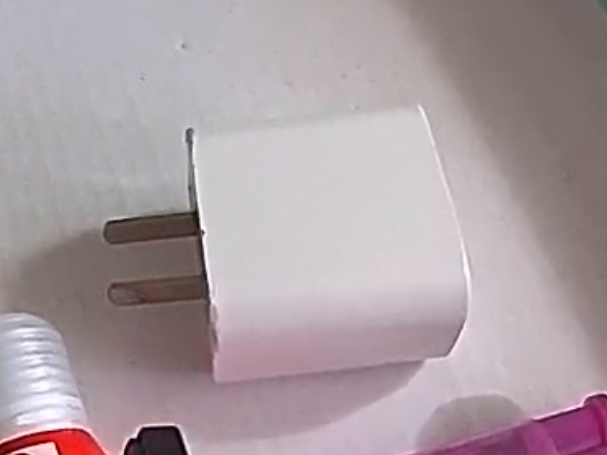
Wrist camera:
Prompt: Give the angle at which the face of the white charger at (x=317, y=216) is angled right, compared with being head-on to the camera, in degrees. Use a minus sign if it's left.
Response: 6

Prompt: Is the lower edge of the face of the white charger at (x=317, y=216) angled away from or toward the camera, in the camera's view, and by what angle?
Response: toward the camera by 31 degrees

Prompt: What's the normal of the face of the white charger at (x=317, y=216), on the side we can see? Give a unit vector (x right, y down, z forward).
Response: x=0.07, y=-0.50, z=-0.86

